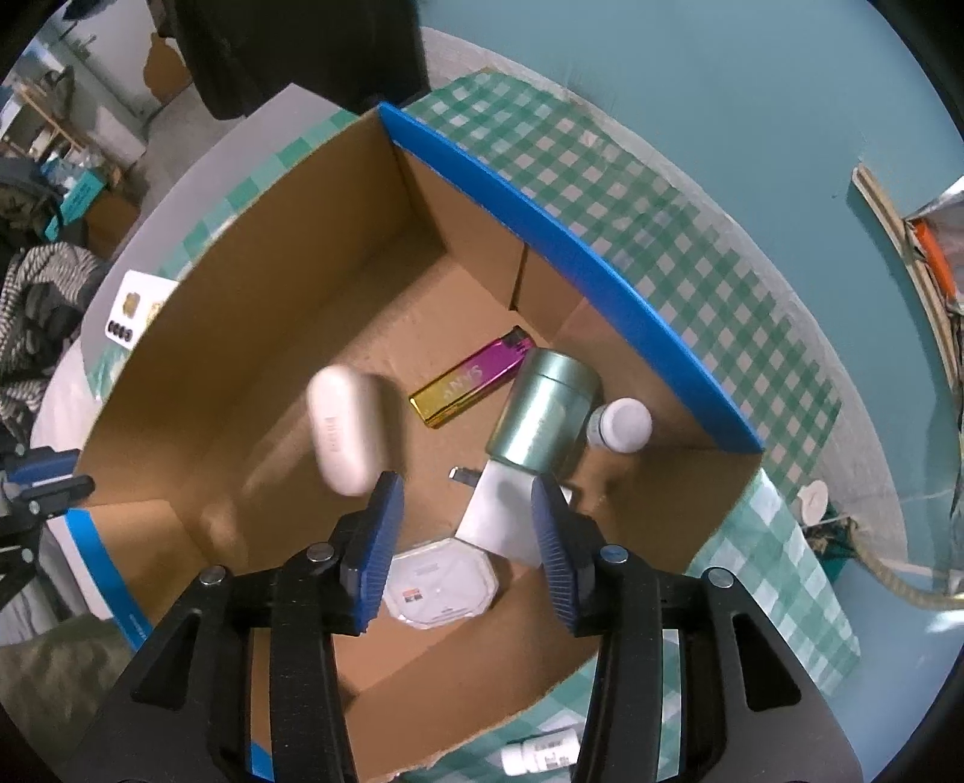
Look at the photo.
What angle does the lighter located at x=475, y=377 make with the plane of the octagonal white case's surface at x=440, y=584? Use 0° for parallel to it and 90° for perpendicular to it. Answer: 0 degrees
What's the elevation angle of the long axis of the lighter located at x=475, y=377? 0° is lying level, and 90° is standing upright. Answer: 1 degree
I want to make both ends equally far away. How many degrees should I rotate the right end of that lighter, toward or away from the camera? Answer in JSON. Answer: {"turn": "toward", "degrees": 4}
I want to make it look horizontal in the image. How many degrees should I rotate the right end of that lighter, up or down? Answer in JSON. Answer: {"turn": "down", "degrees": 37}
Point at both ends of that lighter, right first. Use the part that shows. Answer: x=530, y=336 and x=420, y=419
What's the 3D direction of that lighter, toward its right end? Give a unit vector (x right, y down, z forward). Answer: (0.80, -0.60, 0.06)
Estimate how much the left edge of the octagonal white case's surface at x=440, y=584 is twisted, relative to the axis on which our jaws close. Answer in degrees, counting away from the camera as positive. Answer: 4
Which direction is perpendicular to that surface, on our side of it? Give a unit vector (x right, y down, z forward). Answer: (-0.03, -0.12, -0.99)
